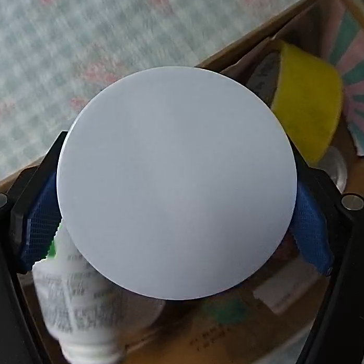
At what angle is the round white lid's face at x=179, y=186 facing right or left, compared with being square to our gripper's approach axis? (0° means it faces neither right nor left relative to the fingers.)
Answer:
8° right.
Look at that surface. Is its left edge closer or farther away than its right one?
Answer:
Closer.
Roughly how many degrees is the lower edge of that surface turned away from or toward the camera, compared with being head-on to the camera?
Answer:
1° away.
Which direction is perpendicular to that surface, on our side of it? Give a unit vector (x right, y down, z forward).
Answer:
[0.15, 0.01, -0.99]
